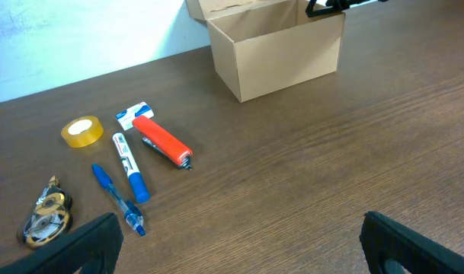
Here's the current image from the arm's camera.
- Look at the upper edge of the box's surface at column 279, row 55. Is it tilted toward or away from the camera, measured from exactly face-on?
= toward
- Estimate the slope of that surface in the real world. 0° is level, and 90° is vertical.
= 89 deg
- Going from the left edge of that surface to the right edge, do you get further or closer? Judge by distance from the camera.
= further
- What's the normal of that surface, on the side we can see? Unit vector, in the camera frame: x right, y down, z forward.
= [0.35, 0.57, -0.74]
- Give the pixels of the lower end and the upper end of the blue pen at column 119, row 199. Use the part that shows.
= column 146, row 233 and column 91, row 164
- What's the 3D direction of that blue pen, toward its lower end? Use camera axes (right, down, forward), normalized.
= [0.70, 0.42, -0.58]
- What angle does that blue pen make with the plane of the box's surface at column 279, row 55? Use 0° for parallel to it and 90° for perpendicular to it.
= 67 deg
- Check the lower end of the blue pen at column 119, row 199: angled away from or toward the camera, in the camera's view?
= toward
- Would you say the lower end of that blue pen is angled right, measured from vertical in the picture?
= yep
